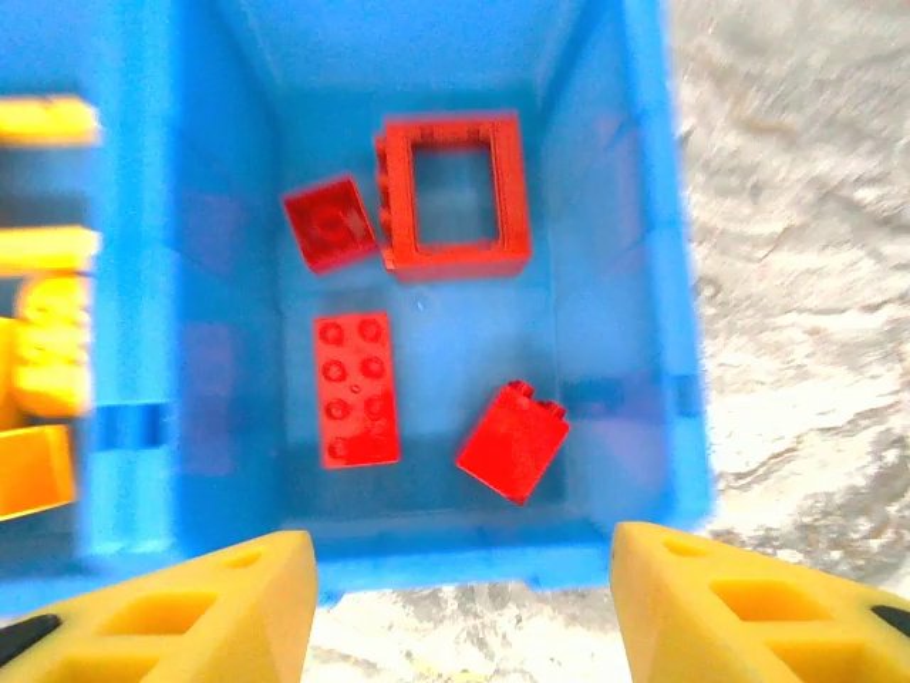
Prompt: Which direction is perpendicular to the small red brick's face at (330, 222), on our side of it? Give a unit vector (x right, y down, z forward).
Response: x=0.12, y=0.12, z=-0.99

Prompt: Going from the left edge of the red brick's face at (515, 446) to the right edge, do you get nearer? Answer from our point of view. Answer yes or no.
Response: no

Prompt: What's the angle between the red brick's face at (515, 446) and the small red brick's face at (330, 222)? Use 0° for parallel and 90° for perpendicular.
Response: 14°

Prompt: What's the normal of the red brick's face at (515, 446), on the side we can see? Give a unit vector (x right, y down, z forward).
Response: x=0.07, y=-0.13, z=-0.99

